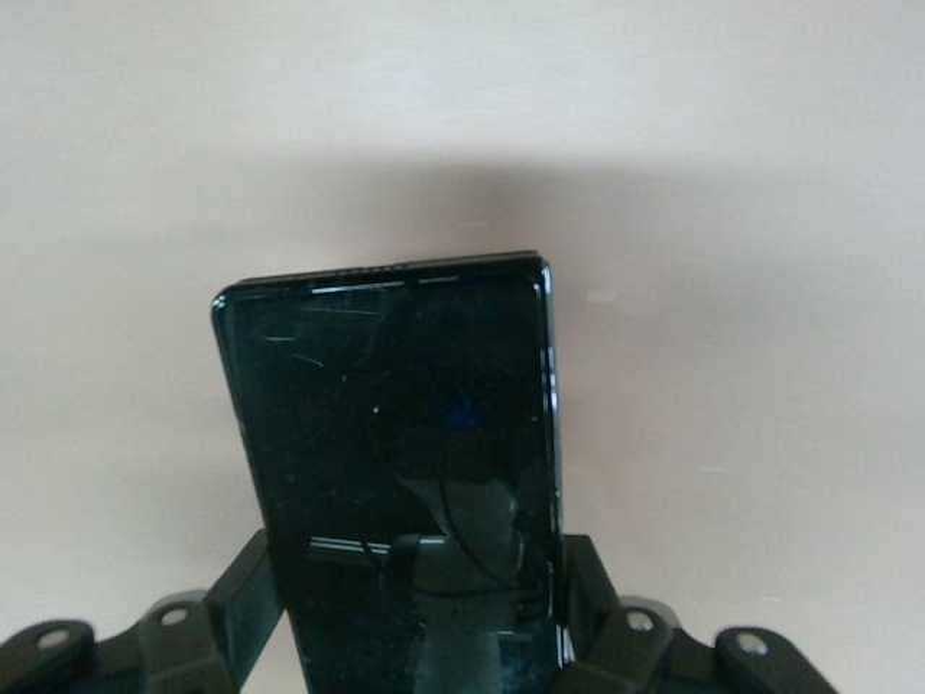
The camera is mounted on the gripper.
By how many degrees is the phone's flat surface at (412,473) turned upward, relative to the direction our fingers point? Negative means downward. -10
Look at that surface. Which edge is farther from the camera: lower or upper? The lower edge.
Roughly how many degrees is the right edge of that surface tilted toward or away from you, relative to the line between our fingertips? 4° toward me.
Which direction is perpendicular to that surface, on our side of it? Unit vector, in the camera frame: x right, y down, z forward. x=-0.07, y=0.28, z=-0.96
